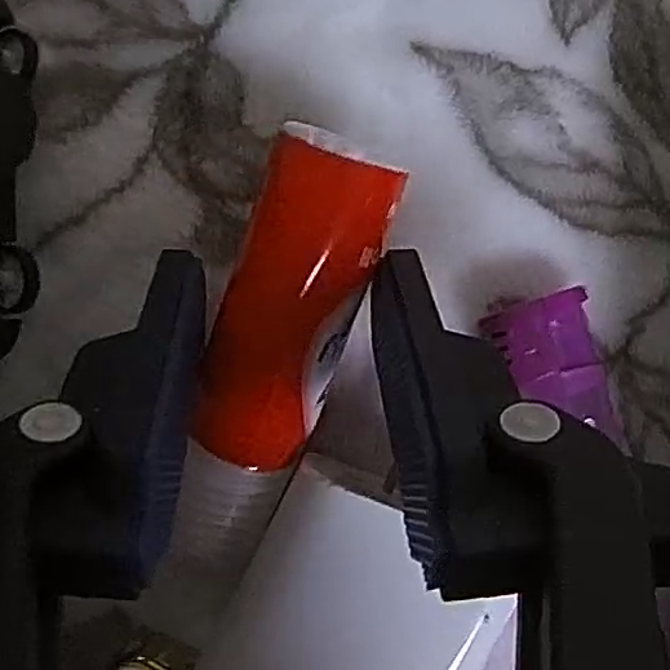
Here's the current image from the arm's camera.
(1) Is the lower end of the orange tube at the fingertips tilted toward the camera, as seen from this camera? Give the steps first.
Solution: Ends: lower x=234, y=464; upper x=347, y=138
Axis, upper to lower (right, down, forward): x=-0.32, y=0.93, z=0.20
Result: no
